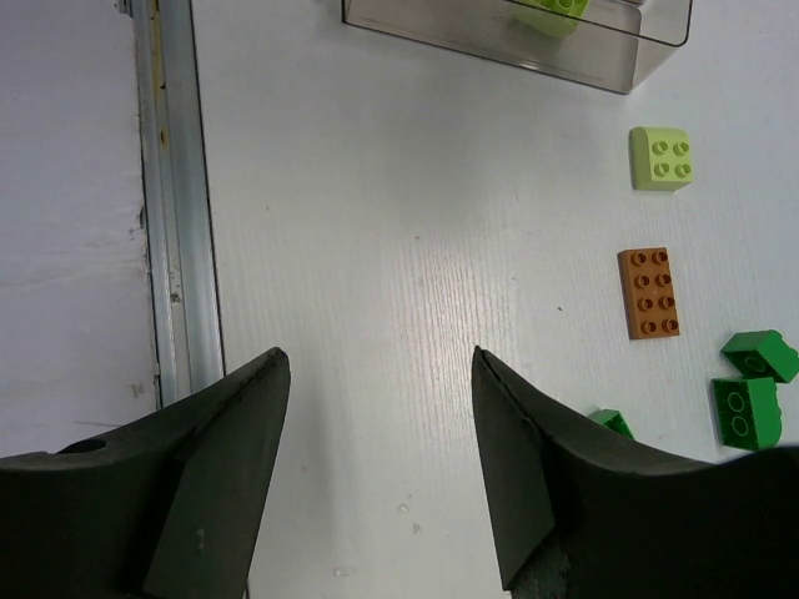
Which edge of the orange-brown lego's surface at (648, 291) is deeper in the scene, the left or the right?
the right edge
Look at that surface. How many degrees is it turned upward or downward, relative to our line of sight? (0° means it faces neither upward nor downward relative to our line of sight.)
upward by 10 degrees
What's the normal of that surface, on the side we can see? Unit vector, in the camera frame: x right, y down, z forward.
[0.09, -0.14, -0.99]
